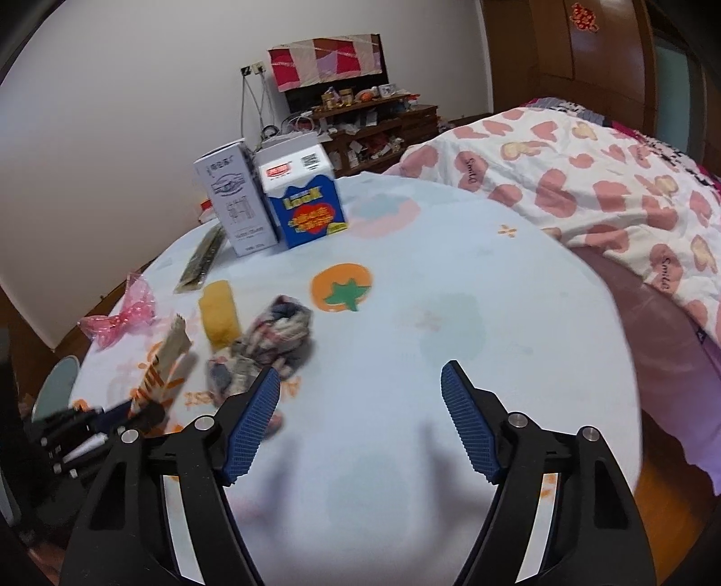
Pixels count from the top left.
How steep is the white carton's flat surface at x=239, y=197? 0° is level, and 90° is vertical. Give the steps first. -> Normal (right, down, forward): (0.19, 0.65, -0.74)
Up: (-0.21, -0.69, -0.69)
Result: 88°
